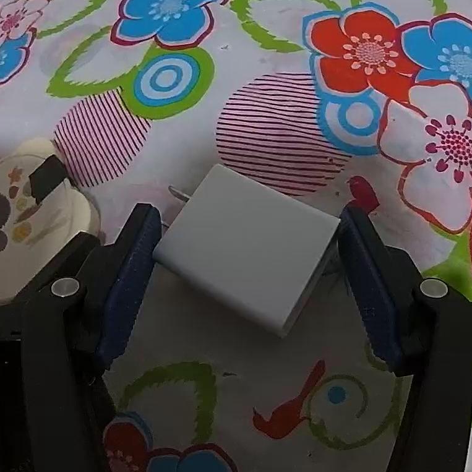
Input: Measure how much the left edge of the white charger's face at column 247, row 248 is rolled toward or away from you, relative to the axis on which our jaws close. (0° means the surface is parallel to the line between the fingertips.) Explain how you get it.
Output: Normal (right, down, forward): [-0.16, -0.38, -0.91]
Line between the fingertips: [1.00, 0.01, -0.03]
Result: away from me by 8 degrees
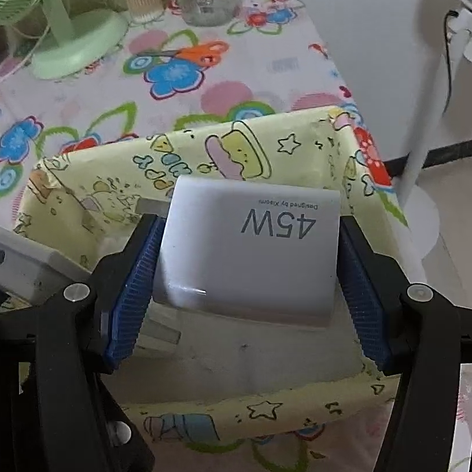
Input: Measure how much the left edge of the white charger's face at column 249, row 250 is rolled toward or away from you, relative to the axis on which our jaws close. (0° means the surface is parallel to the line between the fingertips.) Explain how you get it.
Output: Normal (right, down, forward): [-0.11, -0.24, -0.97]
Line between the fingertips: [1.00, 0.01, -0.03]
Result: away from me by 5 degrees
